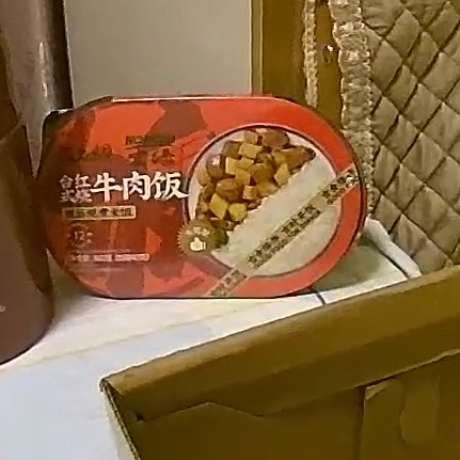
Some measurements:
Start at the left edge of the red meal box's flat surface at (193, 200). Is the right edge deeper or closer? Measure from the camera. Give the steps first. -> Normal (right, down, forward): x=-0.09, y=0.24, z=-0.97
Result: Closer.
